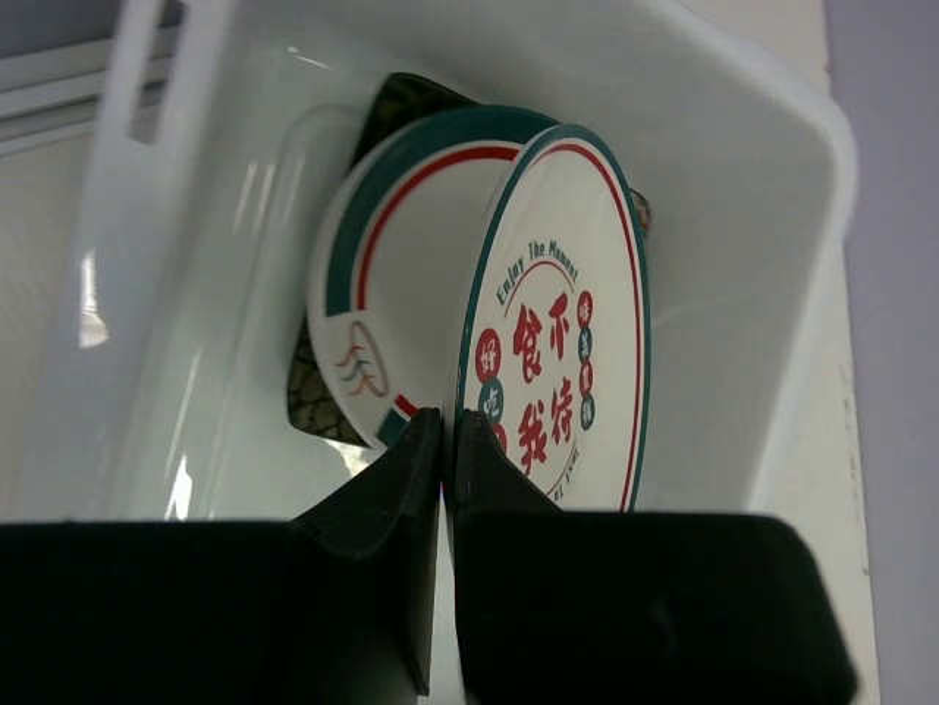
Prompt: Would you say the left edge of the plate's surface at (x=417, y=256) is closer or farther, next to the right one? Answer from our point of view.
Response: Closer.

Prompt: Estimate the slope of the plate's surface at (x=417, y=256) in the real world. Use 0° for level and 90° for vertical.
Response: 11°.

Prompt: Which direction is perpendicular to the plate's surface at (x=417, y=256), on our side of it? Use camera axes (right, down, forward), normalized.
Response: [0.49, 0.27, -0.83]

